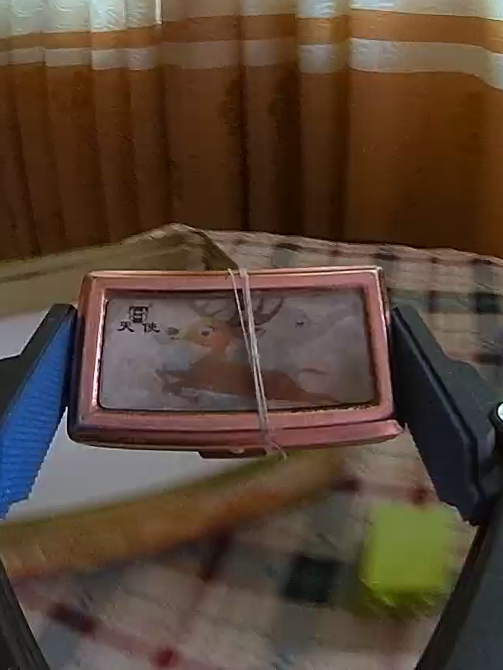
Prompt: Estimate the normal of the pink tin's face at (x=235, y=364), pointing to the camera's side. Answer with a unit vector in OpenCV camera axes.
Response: (0.02, -0.36, -0.93)

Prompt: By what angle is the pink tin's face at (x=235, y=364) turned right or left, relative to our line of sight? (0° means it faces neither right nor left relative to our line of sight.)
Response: 0 deg

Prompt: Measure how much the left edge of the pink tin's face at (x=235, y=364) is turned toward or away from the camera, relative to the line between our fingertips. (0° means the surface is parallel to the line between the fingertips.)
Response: away from the camera by 1 deg

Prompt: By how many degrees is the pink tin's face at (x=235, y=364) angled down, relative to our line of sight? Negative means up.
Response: -18

